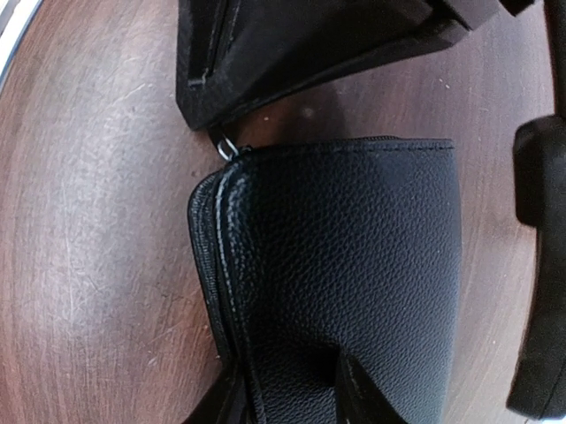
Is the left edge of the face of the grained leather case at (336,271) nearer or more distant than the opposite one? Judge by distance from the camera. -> nearer
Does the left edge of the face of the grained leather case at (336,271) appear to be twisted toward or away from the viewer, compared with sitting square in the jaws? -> toward the viewer
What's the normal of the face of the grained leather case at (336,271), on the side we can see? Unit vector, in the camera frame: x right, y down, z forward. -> x=0.35, y=0.03, z=-0.94
